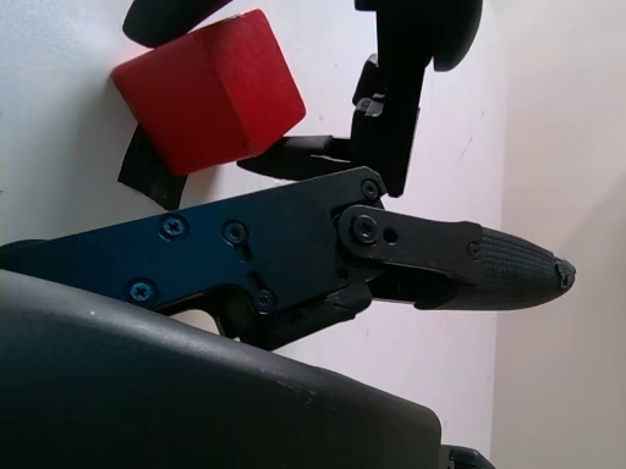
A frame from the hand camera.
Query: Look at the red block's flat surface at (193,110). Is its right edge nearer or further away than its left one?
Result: nearer
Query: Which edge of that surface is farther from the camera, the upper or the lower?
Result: the lower edge
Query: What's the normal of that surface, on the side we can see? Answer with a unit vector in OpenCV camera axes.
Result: [-0.41, 0.54, -0.73]
